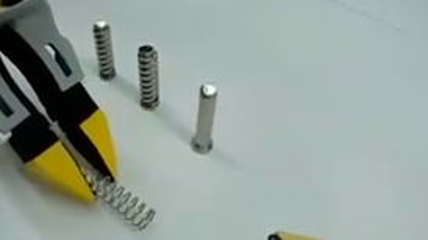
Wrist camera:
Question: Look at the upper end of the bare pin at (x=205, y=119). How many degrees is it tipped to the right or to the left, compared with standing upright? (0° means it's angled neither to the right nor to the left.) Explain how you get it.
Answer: Ends: upper (x=209, y=84); lower (x=200, y=153)
Axis, lower to upper (right, down, forward): [0.11, -0.67, -0.73]
Up: [0.10, -0.68, -0.72]
Result: 0 degrees

